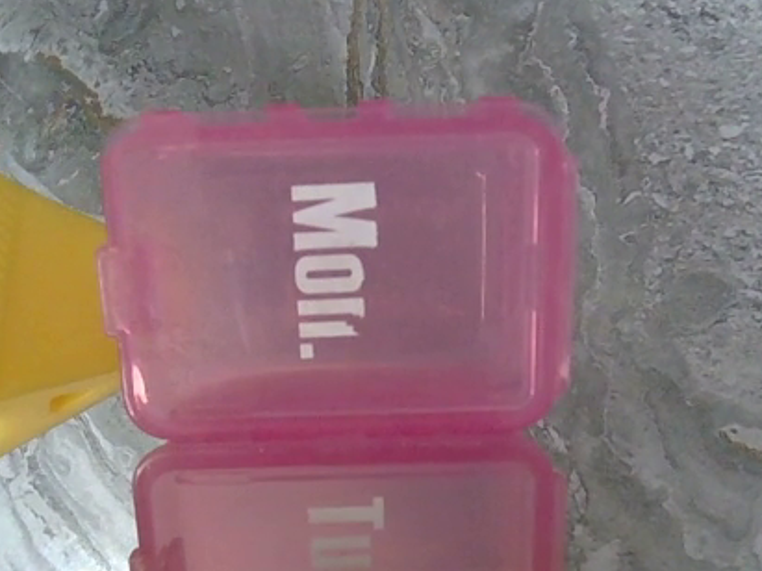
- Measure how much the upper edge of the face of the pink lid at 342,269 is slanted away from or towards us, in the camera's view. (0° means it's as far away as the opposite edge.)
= 5 degrees towards.
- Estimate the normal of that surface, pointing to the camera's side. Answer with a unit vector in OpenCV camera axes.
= [0.03, 0.10, -0.99]
